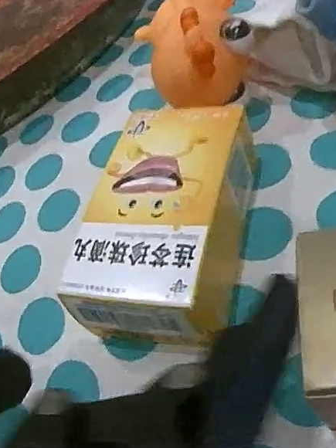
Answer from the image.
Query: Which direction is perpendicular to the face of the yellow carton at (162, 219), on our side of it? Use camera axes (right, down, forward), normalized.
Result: (-0.35, -0.59, -0.73)
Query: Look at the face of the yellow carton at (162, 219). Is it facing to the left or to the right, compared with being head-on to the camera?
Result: left
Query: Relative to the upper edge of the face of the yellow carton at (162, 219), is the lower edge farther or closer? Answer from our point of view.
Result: closer
